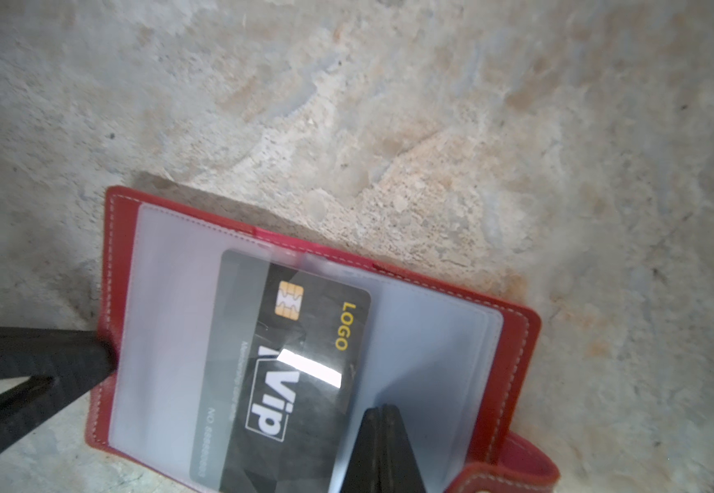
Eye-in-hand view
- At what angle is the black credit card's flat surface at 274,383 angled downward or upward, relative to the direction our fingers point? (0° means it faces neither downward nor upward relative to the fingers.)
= Upward by 23 degrees.
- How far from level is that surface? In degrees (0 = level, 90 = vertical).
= 2 degrees.
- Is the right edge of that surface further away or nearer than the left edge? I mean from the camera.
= Nearer.
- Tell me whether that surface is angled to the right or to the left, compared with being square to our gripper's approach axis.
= To the left.
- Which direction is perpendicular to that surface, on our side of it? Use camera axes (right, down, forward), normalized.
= [-0.23, 0.01, -0.97]
